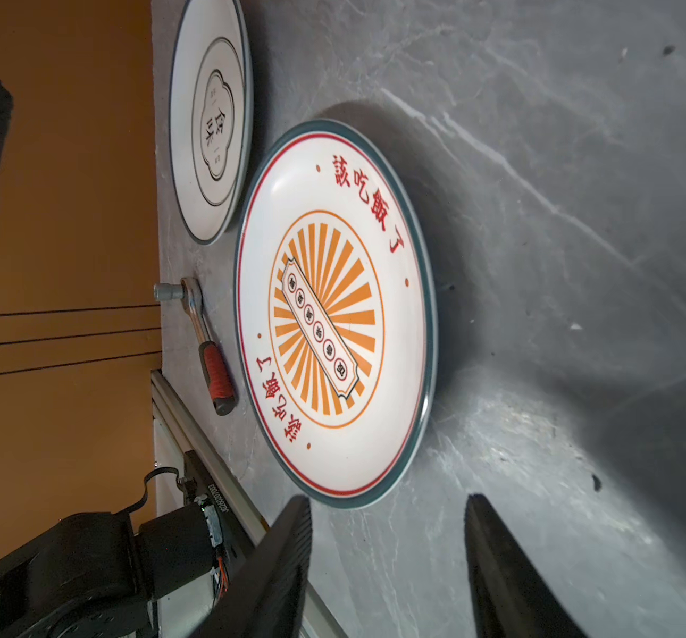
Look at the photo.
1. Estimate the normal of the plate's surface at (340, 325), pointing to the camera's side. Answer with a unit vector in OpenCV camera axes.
[-0.79, 0.07, -0.60]
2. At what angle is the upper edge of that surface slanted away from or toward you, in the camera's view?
Toward me by 8 degrees.
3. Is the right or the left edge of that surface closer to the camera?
The right edge.
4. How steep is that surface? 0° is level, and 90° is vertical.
1 degree.
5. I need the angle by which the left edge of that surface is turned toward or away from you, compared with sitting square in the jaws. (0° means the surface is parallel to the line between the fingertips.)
Away from me by 46 degrees.
